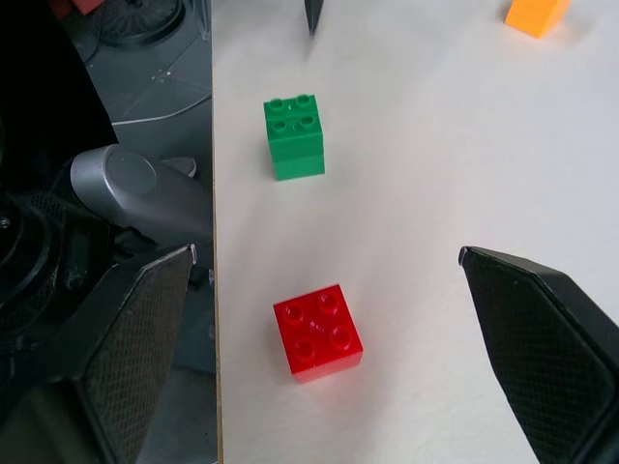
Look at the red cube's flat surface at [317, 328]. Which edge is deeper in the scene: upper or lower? upper
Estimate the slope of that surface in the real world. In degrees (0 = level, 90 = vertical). 2°
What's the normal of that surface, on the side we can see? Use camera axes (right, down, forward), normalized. x=-0.05, y=-0.52, z=-0.85
